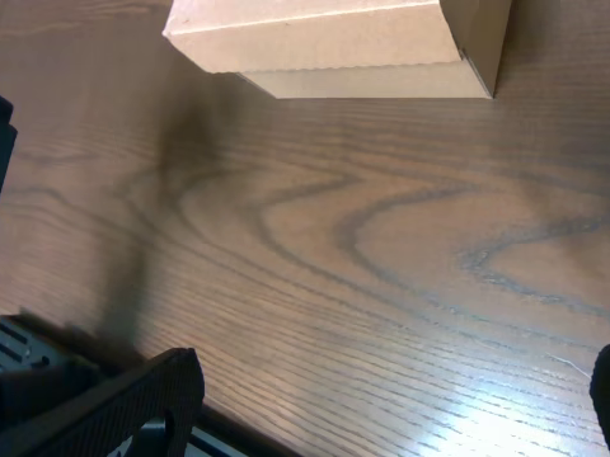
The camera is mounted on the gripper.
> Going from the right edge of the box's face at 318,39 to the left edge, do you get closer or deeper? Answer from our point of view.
deeper
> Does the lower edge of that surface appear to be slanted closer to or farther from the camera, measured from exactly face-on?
farther
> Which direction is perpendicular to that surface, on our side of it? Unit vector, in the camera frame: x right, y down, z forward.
(-0.29, 0.95, -0.11)
